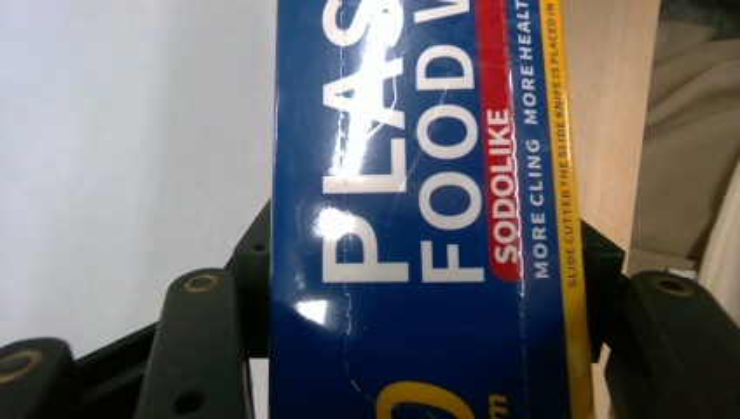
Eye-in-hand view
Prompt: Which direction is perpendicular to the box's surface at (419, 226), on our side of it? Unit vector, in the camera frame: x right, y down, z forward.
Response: [-0.09, -0.16, -0.98]

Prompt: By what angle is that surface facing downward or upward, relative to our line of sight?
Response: 7 deg upward

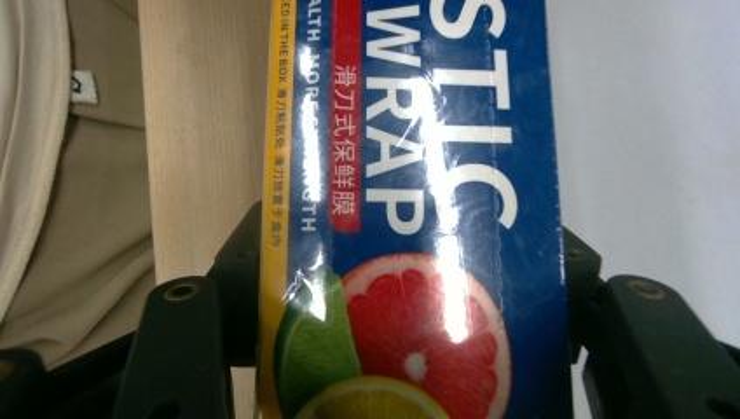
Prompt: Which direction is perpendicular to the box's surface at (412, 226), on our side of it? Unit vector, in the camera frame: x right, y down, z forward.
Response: [0.02, -0.15, -0.99]

